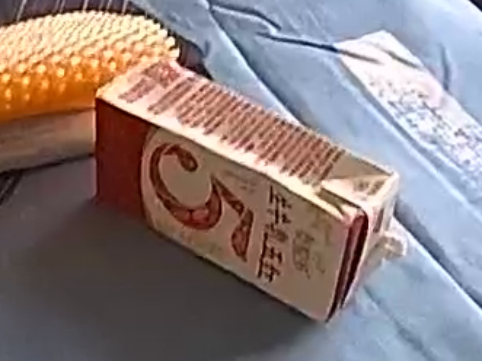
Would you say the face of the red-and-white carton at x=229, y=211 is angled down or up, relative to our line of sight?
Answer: Down.
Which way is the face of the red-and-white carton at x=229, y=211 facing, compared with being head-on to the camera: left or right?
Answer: Left.
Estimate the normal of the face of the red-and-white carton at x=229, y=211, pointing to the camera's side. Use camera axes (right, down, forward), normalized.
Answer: (-0.54, 0.46, -0.71)
